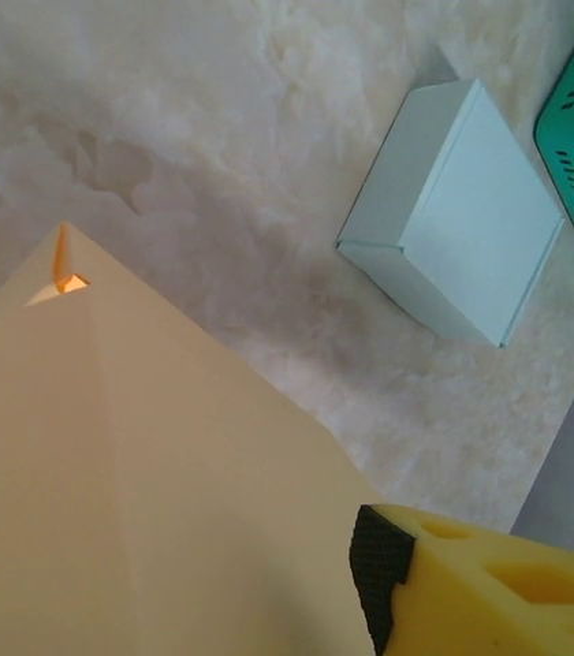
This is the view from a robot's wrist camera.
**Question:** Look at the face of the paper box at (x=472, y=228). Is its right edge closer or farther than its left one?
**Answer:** Farther.

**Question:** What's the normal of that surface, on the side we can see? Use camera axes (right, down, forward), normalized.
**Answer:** (0.70, 0.23, -0.67)

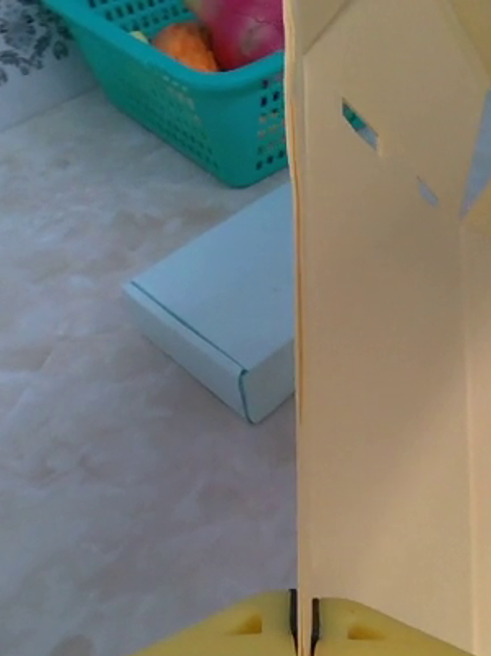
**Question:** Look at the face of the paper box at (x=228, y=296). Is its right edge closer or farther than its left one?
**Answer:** Closer.

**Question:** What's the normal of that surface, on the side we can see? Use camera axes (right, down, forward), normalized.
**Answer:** (-0.11, -0.68, -0.73)

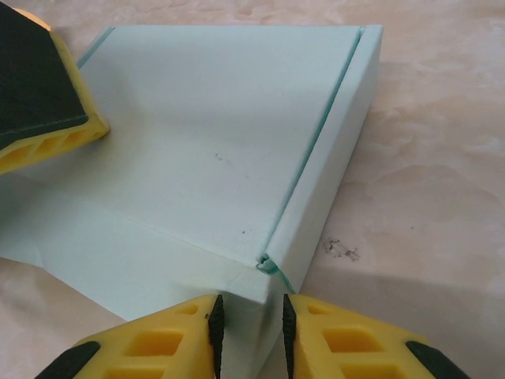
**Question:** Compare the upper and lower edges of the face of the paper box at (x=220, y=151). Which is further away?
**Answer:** Upper.

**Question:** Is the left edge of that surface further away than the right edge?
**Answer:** Yep.

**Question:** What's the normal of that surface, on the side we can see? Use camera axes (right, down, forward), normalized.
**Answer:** (-0.26, -0.47, -0.84)

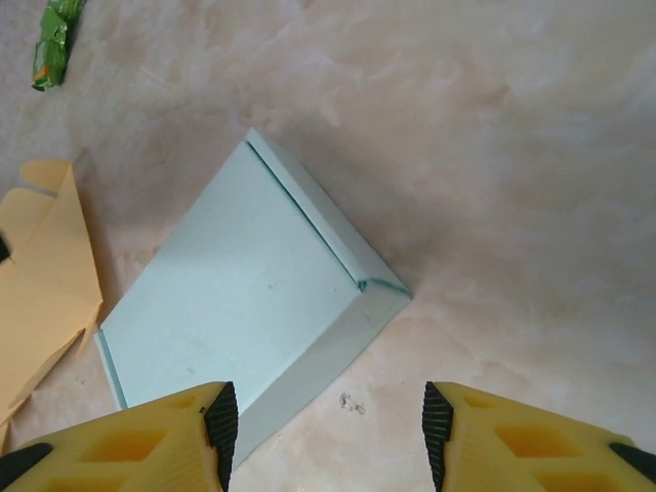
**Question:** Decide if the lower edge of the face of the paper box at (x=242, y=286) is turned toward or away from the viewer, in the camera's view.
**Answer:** Toward.

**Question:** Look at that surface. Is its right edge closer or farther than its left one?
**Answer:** Closer.

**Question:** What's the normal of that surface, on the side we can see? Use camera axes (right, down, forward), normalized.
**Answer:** (-0.53, -0.19, -0.83)

